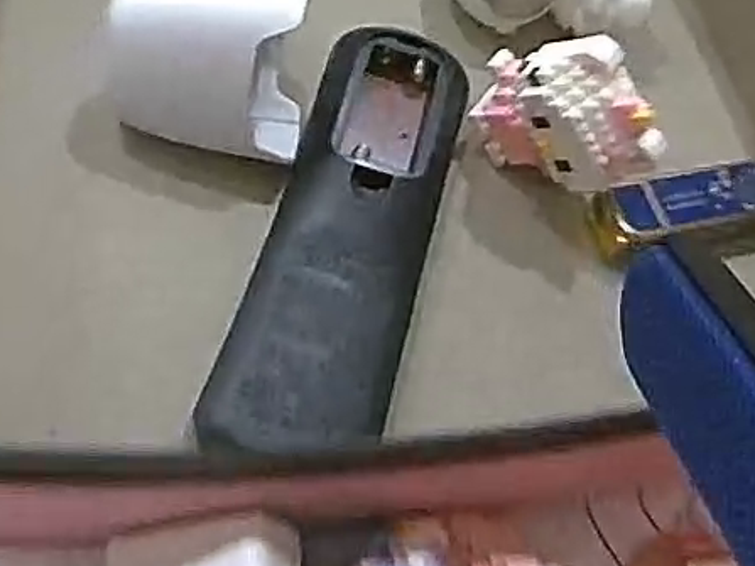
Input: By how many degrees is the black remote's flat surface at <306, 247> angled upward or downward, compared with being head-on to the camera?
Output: up by 29 degrees
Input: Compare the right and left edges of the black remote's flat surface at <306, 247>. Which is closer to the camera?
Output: left
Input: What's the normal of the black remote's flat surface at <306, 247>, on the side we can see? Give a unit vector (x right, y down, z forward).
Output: x=0.25, y=-0.45, z=-0.86
